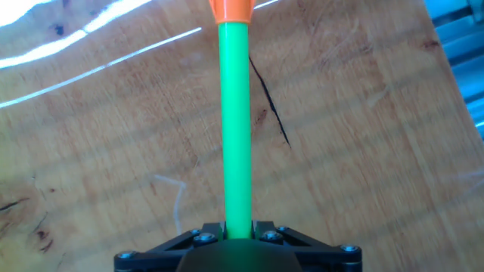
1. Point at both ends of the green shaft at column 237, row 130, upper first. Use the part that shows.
column 234, row 22 and column 239, row 238
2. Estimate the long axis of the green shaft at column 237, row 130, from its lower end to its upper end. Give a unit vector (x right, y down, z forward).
(-0.02, -1.00, -0.09)
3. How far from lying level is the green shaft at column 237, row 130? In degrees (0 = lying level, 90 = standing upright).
5°.
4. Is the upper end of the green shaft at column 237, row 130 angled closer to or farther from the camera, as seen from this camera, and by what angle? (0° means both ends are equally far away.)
Closer to the camera by 5°.
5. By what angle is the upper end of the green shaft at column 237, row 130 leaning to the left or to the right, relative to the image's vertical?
To the left by 1°.
